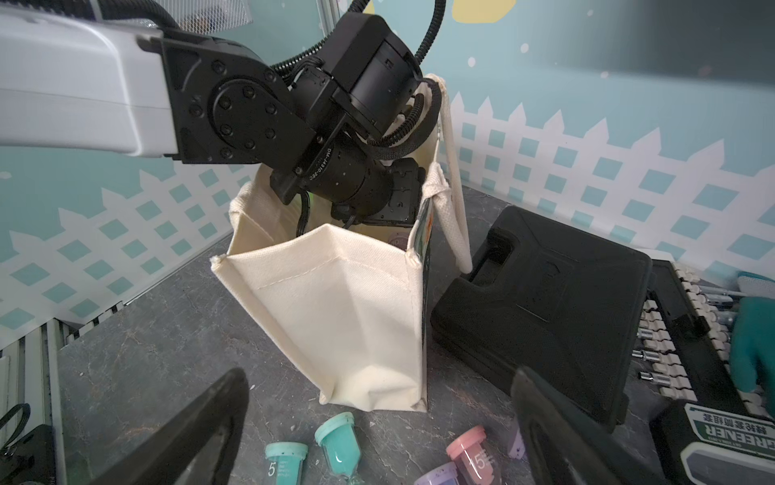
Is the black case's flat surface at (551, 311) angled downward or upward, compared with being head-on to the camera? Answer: Upward.
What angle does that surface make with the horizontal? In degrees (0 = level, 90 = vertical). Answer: 1 degree.
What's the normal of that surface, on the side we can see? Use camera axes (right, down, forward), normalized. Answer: (-0.11, -0.68, -0.73)
